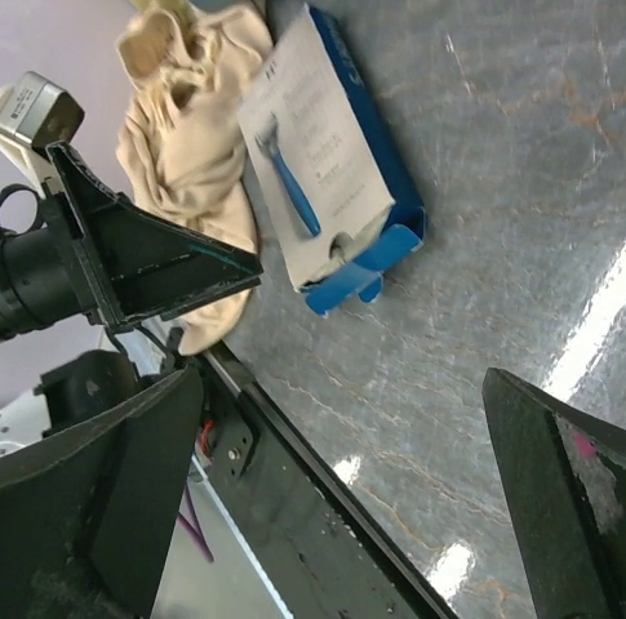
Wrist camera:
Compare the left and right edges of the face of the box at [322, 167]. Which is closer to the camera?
the right edge
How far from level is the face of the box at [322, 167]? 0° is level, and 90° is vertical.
1°
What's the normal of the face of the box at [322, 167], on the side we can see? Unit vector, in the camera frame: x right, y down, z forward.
[-0.75, 0.00, -0.67]
